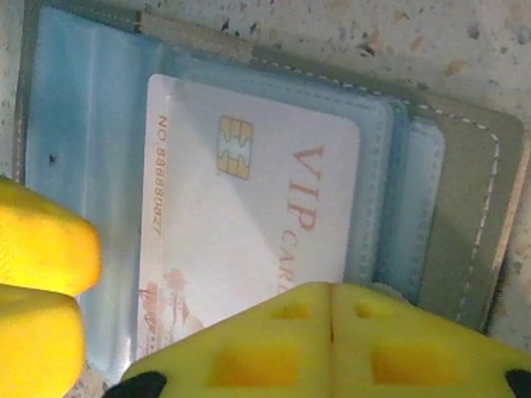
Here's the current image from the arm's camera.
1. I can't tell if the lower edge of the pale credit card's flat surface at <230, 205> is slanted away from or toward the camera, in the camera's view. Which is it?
away
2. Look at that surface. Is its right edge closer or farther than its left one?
closer
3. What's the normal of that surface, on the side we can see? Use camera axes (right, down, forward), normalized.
[-0.66, 0.20, -0.73]
